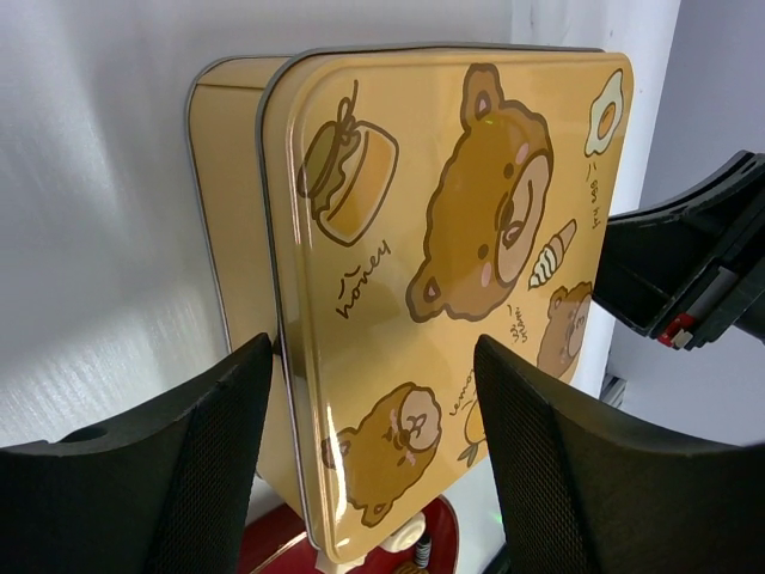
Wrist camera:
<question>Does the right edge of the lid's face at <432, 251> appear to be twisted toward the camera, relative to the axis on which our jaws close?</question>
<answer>No.</answer>
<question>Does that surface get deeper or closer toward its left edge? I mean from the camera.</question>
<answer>Closer.</answer>
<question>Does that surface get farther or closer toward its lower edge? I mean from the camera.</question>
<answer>Farther.</answer>
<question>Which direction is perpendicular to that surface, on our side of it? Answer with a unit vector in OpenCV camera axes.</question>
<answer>[0.66, 0.32, -0.68]</answer>
